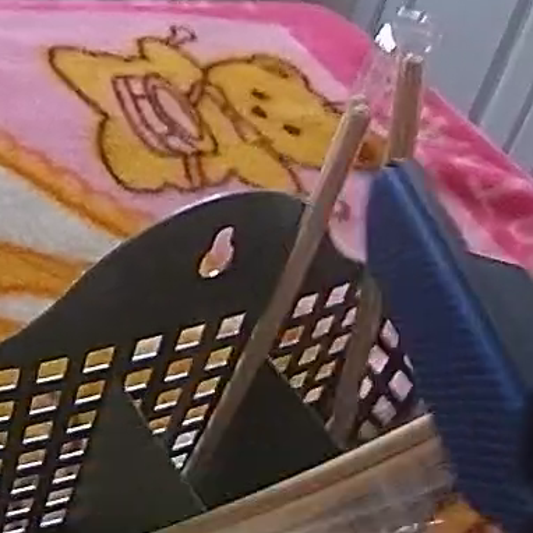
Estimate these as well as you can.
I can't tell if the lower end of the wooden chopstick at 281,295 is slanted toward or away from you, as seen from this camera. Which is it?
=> Away
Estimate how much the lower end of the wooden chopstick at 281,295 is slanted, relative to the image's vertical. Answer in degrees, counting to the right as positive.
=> -25
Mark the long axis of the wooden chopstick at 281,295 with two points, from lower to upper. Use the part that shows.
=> 188,481 and 364,102
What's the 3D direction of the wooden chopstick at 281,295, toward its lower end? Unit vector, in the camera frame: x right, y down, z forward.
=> (-0.33, 0.79, 0.52)
